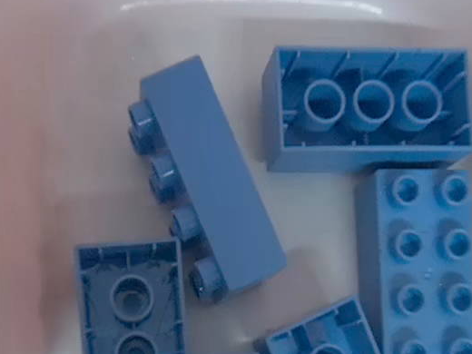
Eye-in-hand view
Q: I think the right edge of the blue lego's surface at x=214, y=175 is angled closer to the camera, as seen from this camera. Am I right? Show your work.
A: Normal (right, down, forward): [0.18, -0.30, -0.94]
Result: No.
